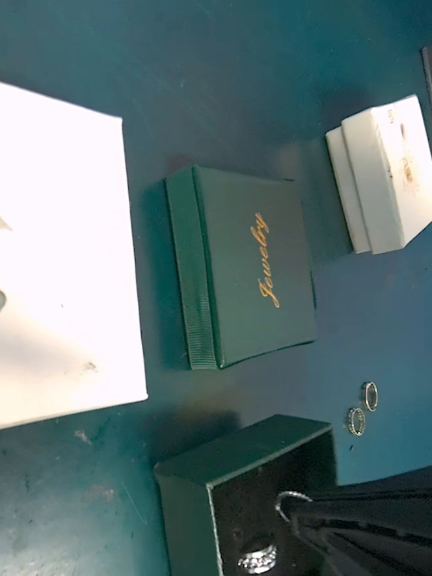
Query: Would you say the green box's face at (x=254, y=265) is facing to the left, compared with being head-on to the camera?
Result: no
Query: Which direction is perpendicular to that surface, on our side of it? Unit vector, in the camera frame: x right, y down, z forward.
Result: [0.73, -0.10, -0.67]
